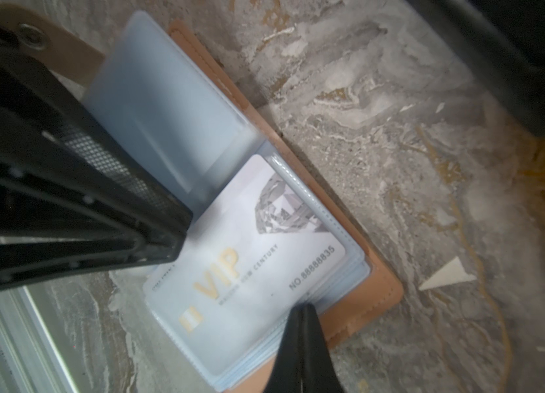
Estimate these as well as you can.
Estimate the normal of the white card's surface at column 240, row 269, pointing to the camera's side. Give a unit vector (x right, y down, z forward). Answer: (-0.31, 0.09, -0.94)
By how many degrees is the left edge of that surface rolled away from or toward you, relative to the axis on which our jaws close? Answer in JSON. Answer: {"direction": "away", "degrees": 10}
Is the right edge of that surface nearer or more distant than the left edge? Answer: nearer
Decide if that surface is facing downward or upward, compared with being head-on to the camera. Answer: down
